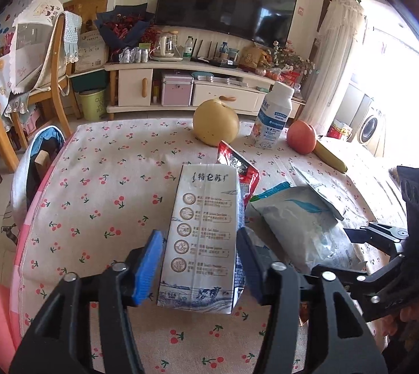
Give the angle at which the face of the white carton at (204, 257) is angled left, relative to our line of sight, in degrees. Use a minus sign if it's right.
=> -2
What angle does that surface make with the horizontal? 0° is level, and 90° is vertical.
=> 16 degrees
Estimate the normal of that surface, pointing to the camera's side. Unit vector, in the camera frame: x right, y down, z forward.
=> x=0.06, y=-0.49, z=-0.87
